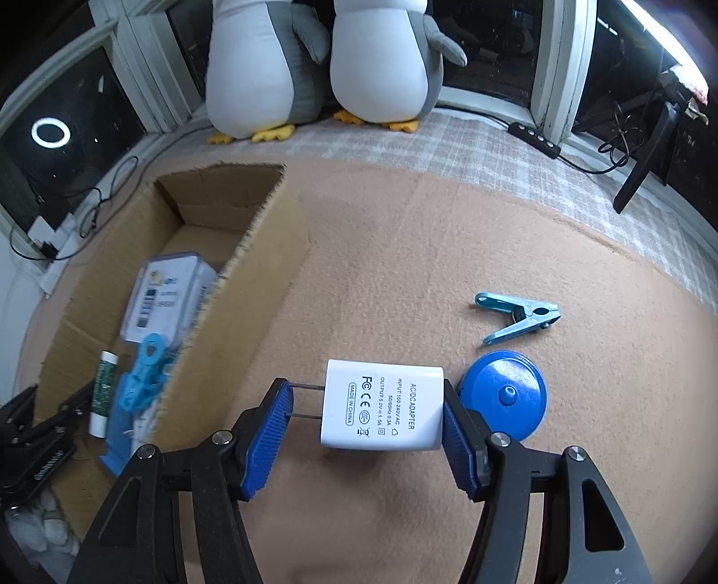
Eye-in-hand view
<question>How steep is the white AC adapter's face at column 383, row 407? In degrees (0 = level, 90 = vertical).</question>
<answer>8 degrees</answer>
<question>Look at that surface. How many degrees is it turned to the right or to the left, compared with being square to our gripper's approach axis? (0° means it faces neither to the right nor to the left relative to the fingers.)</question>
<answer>2 degrees to the right</answer>
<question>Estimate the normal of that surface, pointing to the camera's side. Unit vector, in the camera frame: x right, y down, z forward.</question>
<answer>(0.02, -0.46, -0.89)</answer>
